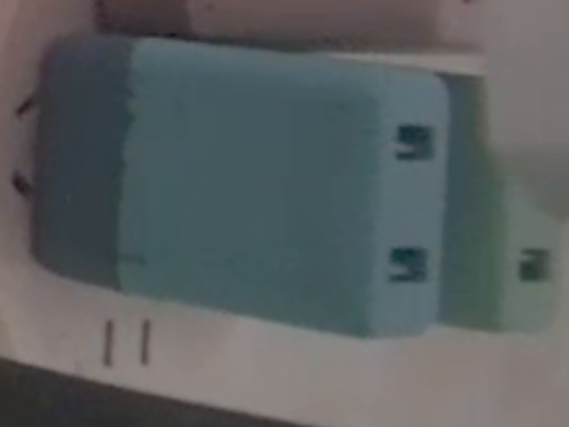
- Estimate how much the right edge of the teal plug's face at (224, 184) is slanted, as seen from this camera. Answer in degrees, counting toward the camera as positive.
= 21
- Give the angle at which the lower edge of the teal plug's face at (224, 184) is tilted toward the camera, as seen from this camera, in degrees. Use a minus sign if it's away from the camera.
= -2
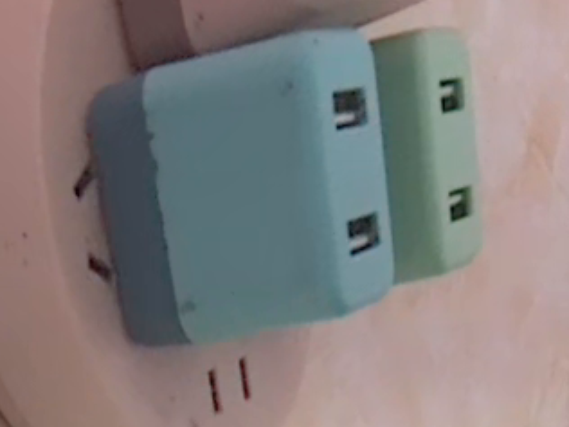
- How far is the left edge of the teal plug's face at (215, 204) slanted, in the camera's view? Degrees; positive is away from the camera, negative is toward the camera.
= 30
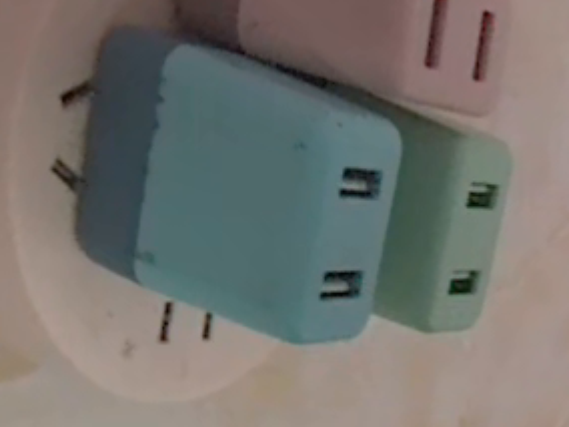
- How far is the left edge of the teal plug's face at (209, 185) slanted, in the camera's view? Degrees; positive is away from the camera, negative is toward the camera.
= 37
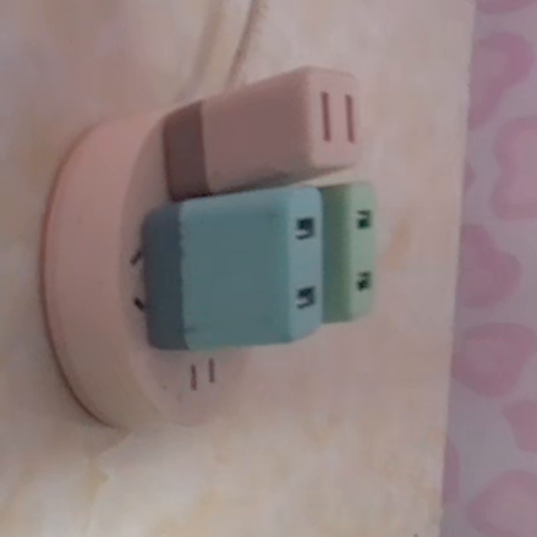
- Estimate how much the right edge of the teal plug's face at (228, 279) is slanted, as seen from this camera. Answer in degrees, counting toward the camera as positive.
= 25
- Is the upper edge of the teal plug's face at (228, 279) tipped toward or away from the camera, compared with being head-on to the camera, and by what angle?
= Toward by 5 deg
